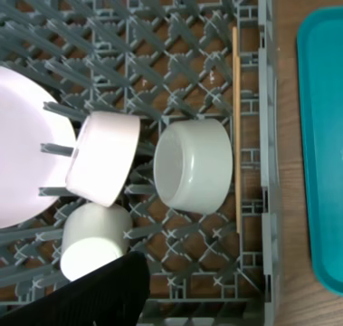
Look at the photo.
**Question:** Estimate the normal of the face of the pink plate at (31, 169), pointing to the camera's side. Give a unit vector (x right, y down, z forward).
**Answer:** (0.49, -0.15, -0.86)

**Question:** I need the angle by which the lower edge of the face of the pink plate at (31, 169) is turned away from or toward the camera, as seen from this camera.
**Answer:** 8° toward the camera.

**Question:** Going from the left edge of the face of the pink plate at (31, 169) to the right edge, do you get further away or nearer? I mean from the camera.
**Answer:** Further away.

